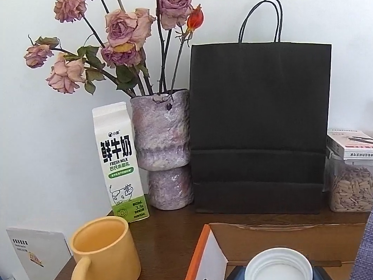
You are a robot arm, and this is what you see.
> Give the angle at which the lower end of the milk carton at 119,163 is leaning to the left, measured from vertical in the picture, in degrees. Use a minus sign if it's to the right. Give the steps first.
Ends: lower 134,221; upper 110,104
Result: -12
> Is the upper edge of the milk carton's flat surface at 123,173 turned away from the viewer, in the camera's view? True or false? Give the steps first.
Normal (right, down, forward): x=0.34, y=0.15, z=-0.93
Result: false
